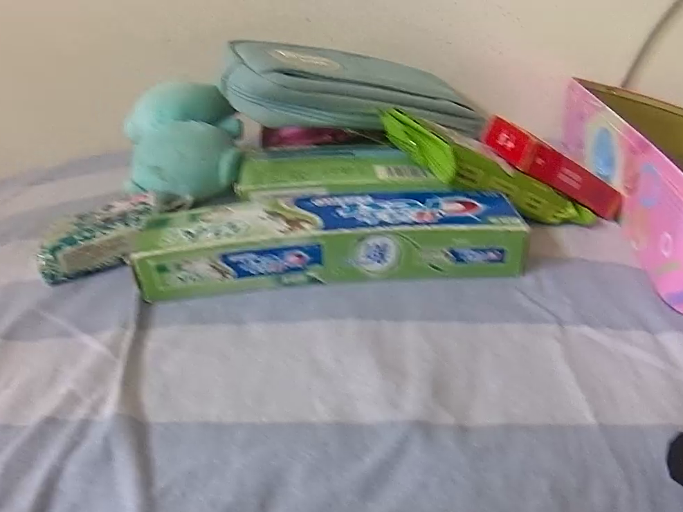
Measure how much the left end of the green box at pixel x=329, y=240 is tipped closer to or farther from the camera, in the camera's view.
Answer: 4° closer to the camera
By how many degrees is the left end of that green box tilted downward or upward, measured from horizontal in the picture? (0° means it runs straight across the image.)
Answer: 5° downward
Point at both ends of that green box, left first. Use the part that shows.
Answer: x=130, y=266 and x=528, y=234
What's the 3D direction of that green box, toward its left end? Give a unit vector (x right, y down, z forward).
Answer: (-0.99, 0.09, -0.08)
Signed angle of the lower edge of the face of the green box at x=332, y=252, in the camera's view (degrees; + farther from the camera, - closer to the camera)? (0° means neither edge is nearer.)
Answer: 28
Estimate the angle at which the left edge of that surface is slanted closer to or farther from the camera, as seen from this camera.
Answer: 6° closer to the camera
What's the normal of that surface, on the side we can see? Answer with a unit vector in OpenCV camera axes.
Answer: (0.11, 0.47, -0.88)
